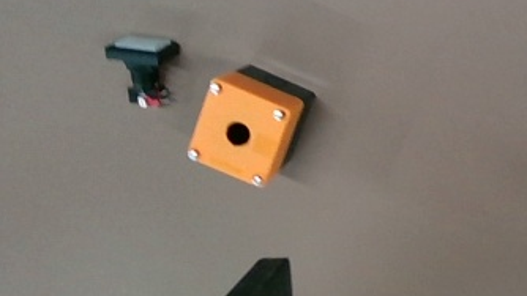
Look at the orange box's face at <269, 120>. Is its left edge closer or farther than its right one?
farther

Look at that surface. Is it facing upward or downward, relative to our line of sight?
downward

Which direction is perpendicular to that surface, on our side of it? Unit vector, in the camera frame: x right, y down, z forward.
(-0.40, 0.32, -0.86)

